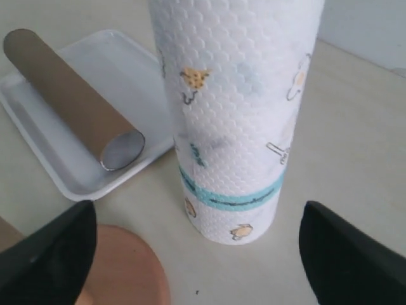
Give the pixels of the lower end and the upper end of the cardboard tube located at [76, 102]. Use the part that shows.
[130, 163] and [12, 30]
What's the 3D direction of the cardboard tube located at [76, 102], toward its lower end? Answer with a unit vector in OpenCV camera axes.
(0.65, 0.59, -0.47)
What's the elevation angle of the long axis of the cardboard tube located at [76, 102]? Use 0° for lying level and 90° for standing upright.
3°
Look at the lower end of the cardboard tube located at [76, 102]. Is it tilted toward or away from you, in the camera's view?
toward
